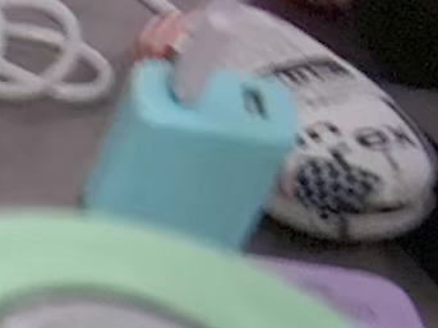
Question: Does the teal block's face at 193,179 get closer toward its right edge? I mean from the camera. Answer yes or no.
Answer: No.

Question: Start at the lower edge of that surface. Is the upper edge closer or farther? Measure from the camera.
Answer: Closer.

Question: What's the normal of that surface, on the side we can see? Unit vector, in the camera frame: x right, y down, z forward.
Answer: (0.19, 0.43, -0.88)

